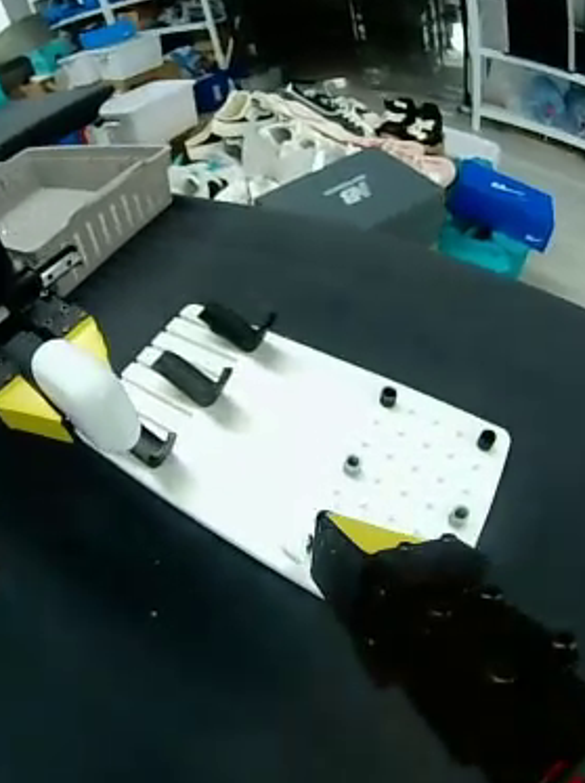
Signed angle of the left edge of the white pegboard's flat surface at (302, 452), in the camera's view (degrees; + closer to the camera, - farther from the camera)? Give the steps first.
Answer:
Normal (right, down, forward): (-0.04, -0.59, -0.81)
Result: -1
